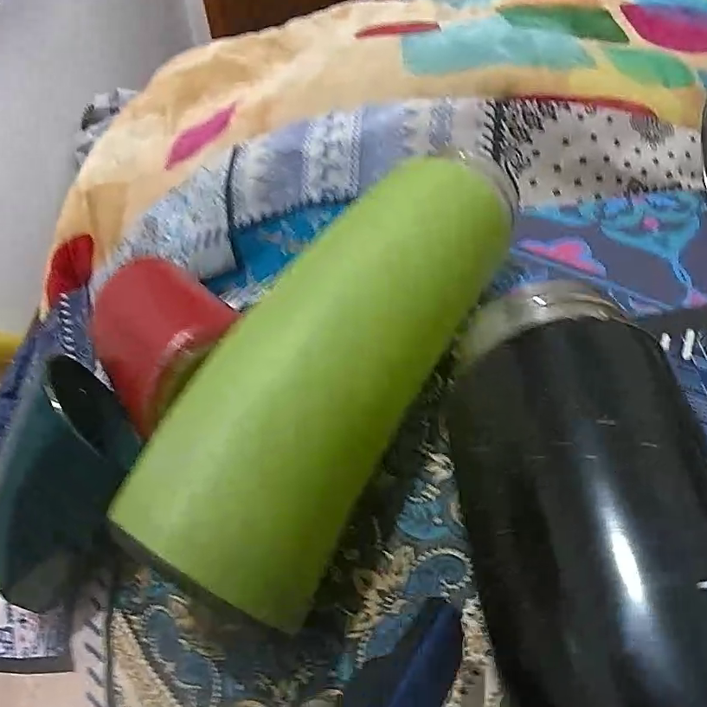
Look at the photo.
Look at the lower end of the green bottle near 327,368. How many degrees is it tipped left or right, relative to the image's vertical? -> Left by 33°
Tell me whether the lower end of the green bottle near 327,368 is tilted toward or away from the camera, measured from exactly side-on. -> Toward the camera
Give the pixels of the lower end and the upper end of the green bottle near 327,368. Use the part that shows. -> 206,598 and 491,164
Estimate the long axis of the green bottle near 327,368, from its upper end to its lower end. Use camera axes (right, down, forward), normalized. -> x=-0.50, y=0.72, z=-0.48
